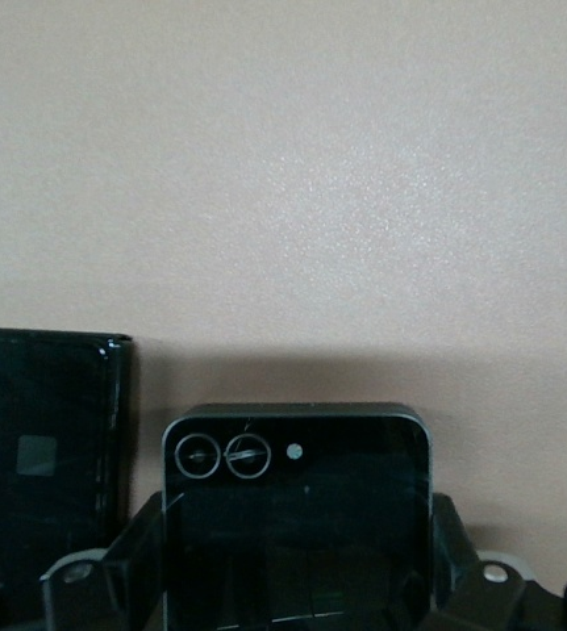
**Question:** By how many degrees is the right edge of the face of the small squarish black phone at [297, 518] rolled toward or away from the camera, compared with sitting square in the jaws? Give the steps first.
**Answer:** Normal (right, down, forward): x=-0.06, y=0.01, z=-1.00
Line between the fingertips: x=0.99, y=-0.02, z=-0.10
Result: Away from the camera by 2°

